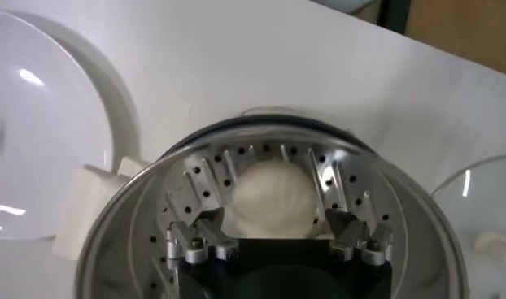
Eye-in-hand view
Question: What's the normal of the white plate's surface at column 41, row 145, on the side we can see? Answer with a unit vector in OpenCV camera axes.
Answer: [-0.06, 0.24, -0.97]

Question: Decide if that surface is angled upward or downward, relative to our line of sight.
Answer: Down

